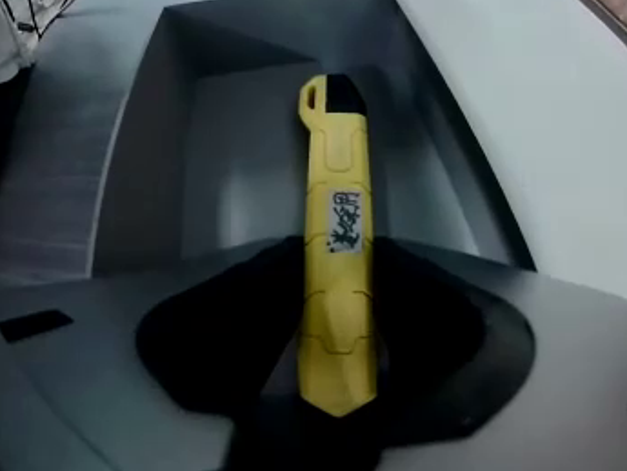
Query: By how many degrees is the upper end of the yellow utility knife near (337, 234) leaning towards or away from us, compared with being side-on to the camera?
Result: 2 deg away from us
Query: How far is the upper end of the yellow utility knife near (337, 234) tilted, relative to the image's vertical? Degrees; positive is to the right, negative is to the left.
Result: 0
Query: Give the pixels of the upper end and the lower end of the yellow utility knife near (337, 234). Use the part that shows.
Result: (338, 75) and (336, 415)
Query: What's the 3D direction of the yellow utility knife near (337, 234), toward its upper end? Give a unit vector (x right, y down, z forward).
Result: [0.03, -1.00, 0.02]
